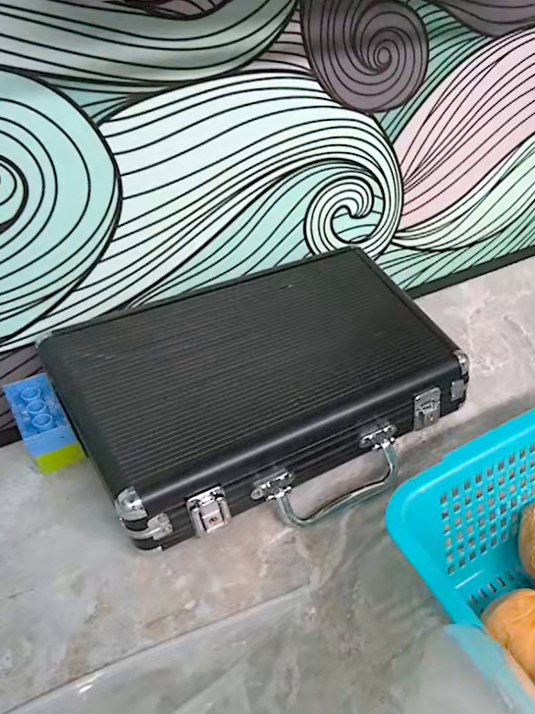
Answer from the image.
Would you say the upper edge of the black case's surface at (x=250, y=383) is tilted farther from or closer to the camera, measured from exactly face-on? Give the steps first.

Normal (right, down, forward): x=-0.12, y=-0.74, z=-0.66
Result: farther

